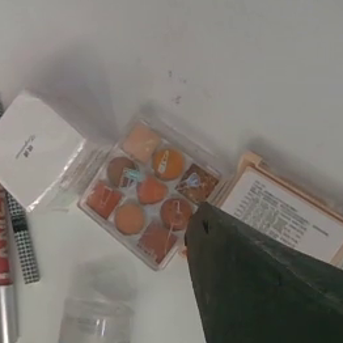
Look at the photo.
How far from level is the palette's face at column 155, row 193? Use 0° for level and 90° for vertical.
1 degree.

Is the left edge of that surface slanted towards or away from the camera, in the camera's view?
Away.

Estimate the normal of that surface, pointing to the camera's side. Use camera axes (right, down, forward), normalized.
x=-0.31, y=-0.05, z=-0.95

